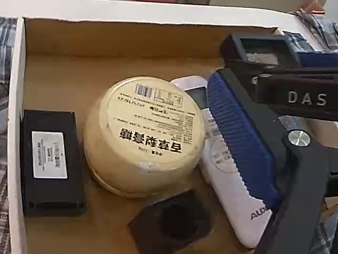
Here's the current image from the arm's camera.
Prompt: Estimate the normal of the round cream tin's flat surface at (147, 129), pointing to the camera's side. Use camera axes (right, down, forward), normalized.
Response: (0.35, -0.49, -0.80)

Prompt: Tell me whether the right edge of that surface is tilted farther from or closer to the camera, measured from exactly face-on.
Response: farther from the camera

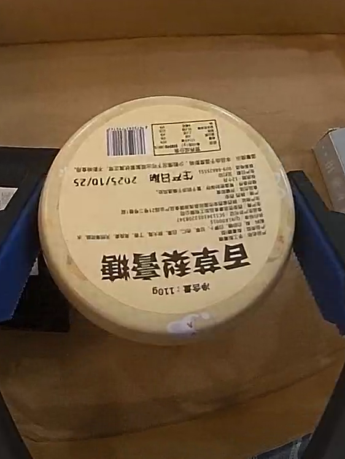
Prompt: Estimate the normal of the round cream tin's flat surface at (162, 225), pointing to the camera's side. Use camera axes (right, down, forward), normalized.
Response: (0.07, -0.22, -0.97)

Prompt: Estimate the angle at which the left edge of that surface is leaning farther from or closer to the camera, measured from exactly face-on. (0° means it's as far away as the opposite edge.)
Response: 3 degrees closer to the camera

